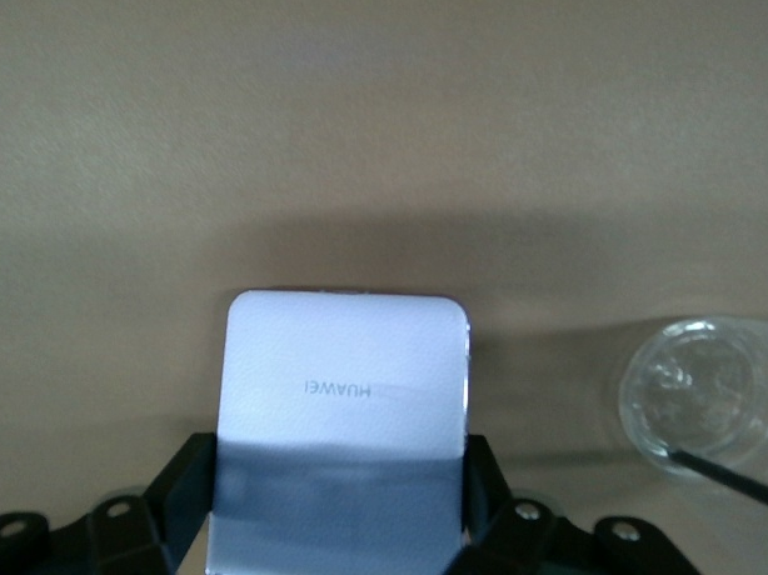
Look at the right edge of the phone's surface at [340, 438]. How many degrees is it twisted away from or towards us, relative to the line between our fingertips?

Towards by 4°

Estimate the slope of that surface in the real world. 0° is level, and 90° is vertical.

19°

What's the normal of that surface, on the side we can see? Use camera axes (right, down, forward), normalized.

[-0.05, -0.13, -0.99]

